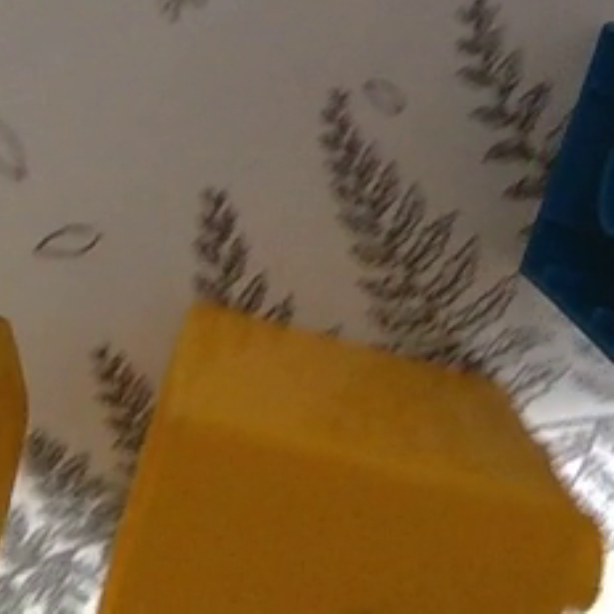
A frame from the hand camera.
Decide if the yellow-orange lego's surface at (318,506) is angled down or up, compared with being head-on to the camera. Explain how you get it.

Normal (right, down, forward): (0.07, 0.15, -0.99)
Result: down

